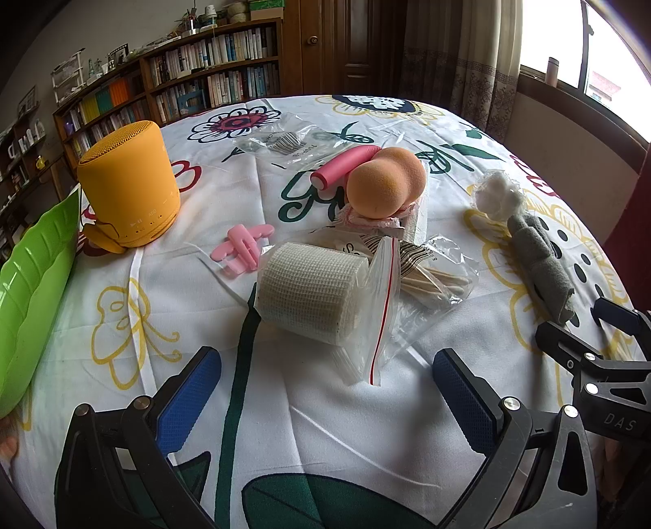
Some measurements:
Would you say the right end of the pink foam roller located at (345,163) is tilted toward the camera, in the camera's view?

No.

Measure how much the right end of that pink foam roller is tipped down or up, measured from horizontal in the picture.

32° up.

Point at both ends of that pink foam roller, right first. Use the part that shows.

(378,143) and (312,184)

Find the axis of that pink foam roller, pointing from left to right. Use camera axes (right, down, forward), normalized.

x=0.63, y=-0.63, z=0.46

